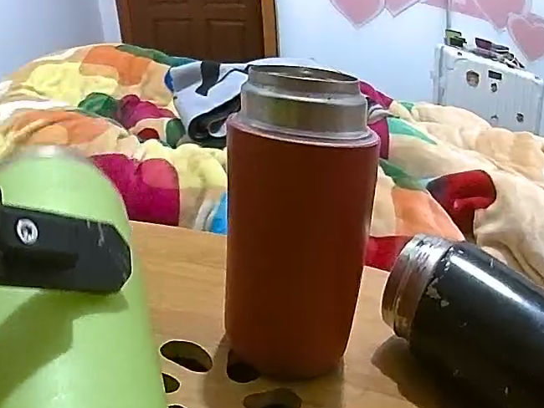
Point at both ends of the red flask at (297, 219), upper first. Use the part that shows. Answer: (296, 60) and (282, 380)
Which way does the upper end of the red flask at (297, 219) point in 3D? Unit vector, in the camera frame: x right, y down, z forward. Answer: (0.04, -0.94, -0.35)
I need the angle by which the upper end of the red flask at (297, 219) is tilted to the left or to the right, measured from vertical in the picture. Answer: 2 degrees to the right
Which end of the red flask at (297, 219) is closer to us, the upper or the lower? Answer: the upper end
